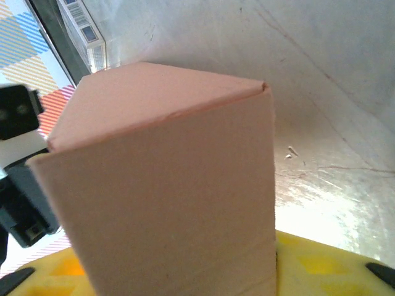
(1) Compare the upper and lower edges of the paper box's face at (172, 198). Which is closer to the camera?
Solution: The upper edge
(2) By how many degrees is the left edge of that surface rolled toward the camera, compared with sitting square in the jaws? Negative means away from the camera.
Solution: 20
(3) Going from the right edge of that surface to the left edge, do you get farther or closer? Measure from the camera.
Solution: Closer
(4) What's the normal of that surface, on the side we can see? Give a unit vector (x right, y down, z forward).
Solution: [0.35, 0.31, -0.89]
